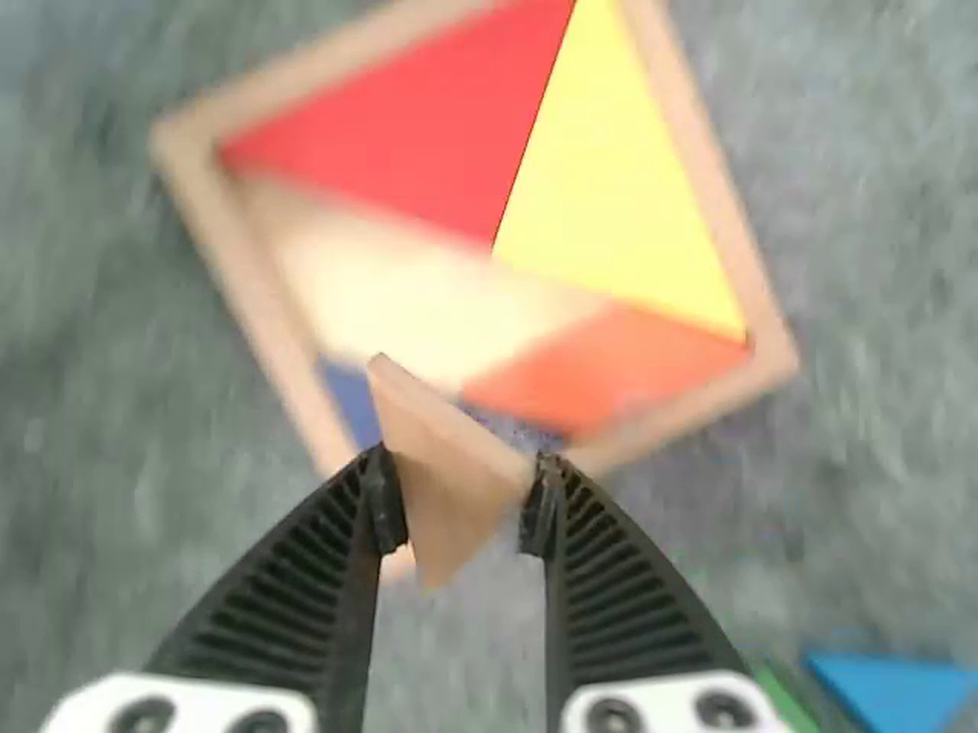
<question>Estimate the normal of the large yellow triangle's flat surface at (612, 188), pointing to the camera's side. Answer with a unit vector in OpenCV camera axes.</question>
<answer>(0.06, 0.14, -0.99)</answer>
